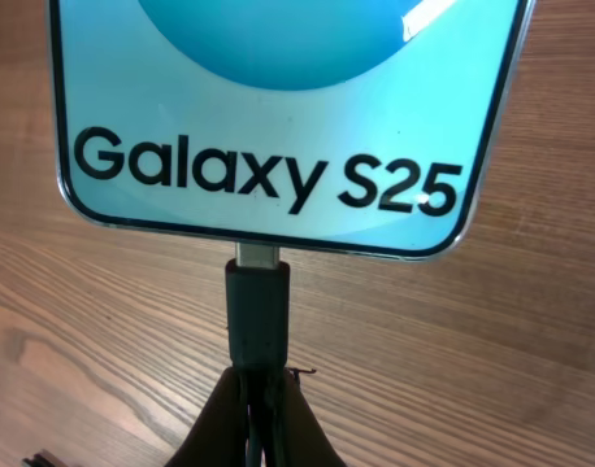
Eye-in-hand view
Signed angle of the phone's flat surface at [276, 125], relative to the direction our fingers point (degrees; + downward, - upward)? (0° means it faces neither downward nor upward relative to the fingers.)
-6
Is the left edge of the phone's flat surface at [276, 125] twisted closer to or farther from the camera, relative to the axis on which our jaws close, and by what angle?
Farther by 3 deg
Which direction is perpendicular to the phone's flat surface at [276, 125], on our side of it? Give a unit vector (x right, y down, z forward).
[0.02, 0.32, -0.95]
